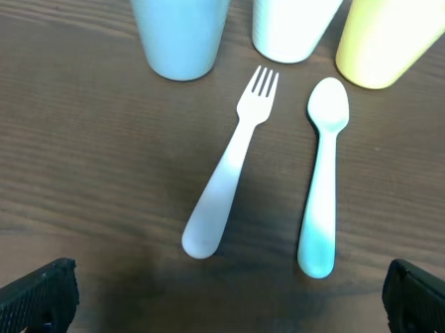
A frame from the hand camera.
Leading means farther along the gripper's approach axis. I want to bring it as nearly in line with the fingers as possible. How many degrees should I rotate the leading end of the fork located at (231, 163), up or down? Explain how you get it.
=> Ends: upper (269, 69); lower (193, 257)
Axis, lower to upper (right, down, forward): [0.33, -0.79, 0.52]
Fingers: [0.01, -0.45, 0.89]
Result: turn it 30 deg down
